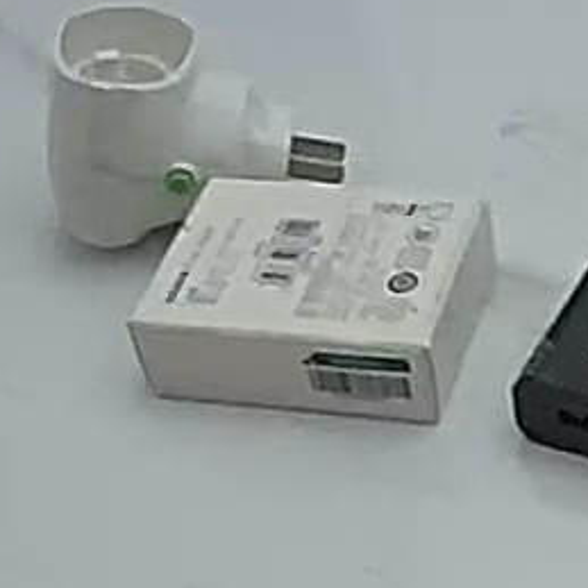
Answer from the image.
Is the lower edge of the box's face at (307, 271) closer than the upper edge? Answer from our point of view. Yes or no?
Yes.
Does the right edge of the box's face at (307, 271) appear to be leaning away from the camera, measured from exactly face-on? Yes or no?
No.
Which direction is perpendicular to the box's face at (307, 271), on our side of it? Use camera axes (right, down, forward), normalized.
[-0.19, -0.74, -0.64]
